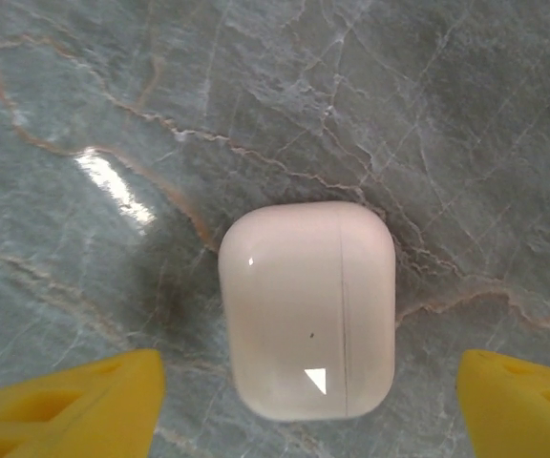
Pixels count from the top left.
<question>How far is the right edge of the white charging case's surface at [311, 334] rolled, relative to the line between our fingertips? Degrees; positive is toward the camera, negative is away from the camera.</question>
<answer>0</answer>
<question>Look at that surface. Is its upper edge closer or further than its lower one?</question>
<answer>Closer</answer>
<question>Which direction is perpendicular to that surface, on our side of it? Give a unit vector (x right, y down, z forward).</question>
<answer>[-0.09, 0.23, -0.97]</answer>
